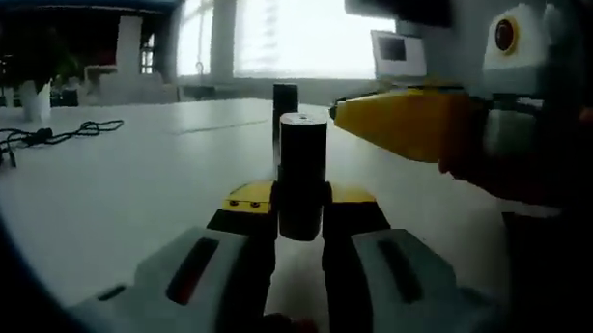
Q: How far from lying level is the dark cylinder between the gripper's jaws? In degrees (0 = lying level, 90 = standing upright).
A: 85°
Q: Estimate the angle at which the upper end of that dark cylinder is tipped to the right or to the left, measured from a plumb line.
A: 2° right
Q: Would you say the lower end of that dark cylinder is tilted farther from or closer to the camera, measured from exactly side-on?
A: Farther
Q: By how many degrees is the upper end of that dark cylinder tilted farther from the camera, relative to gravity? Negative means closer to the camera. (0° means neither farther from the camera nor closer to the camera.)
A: 5
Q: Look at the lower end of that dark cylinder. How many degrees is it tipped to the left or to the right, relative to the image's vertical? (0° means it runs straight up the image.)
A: 4° left
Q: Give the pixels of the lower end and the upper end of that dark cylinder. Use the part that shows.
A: (297, 240) and (307, 113)
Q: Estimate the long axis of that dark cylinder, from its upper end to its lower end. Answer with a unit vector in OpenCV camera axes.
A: (-0.06, 0.95, 0.32)
